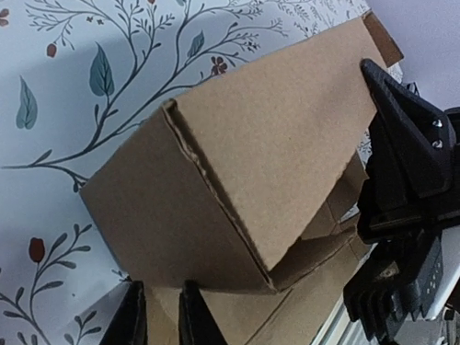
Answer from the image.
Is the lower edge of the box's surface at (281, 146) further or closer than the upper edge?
closer

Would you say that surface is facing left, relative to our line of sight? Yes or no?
no

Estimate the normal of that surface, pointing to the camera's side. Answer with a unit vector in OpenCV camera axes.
[0.65, -0.21, -0.73]

